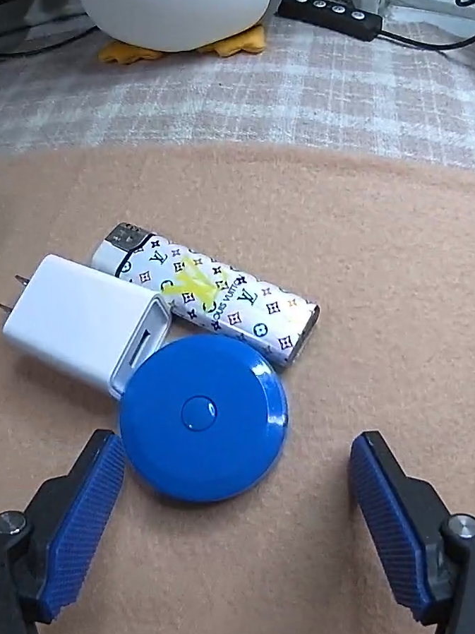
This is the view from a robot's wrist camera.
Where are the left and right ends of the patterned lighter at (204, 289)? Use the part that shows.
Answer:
(102, 237) and (305, 342)
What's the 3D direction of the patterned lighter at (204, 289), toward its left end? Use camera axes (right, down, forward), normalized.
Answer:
[-0.84, -0.44, 0.32]
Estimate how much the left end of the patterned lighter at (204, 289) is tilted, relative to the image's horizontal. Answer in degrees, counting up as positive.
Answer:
27
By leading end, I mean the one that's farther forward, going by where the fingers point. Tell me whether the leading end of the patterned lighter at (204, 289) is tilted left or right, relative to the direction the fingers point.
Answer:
left
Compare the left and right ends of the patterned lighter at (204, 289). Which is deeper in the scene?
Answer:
left
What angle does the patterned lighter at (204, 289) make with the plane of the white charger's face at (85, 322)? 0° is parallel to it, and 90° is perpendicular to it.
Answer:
1 degree
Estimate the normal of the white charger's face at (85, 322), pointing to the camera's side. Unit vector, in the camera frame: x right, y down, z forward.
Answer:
[-0.10, -0.42, -0.90]
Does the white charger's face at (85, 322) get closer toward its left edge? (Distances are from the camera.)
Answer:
no
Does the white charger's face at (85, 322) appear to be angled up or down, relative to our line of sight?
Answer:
up
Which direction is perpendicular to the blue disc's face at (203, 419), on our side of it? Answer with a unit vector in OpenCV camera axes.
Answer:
[-0.13, -0.41, -0.90]
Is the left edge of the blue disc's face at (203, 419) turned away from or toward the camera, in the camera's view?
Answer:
away
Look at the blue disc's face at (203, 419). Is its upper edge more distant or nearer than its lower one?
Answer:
more distant
